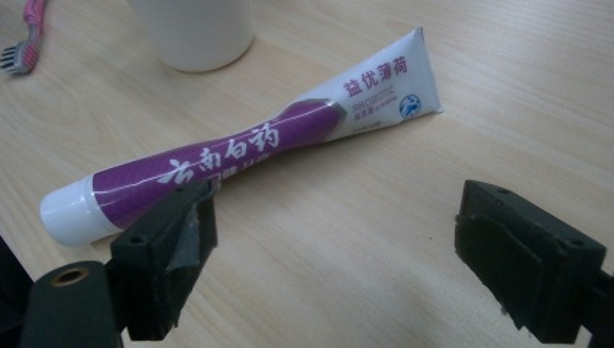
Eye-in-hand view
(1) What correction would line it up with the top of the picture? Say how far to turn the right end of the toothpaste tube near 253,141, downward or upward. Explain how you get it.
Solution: Ends: right 433,69; left 44,225
Result: turn it 22 degrees down
